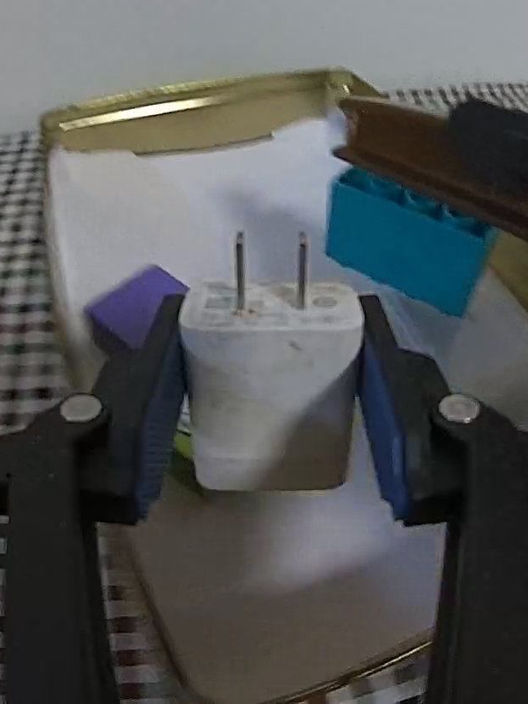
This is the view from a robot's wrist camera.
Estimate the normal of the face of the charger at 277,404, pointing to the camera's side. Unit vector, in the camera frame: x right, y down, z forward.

[-0.05, 0.55, -0.83]

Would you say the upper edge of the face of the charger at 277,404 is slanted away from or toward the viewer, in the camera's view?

toward the viewer

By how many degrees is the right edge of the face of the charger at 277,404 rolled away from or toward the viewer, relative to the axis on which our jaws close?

2° toward the viewer

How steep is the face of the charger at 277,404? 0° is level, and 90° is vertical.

68°

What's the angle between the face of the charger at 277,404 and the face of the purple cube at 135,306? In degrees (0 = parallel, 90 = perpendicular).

69°

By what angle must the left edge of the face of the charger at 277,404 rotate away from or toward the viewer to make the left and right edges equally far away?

turn it 2° toward the viewer

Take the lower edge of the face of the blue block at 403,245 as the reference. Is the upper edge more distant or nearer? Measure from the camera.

nearer

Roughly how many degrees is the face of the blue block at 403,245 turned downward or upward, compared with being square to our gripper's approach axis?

12° downward

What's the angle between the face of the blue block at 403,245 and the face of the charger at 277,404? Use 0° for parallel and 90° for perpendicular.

33°

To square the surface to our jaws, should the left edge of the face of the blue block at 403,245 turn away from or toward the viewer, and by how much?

turn it 33° toward the viewer

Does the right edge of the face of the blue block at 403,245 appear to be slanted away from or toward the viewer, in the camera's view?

toward the viewer

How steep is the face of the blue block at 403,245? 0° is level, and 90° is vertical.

83°

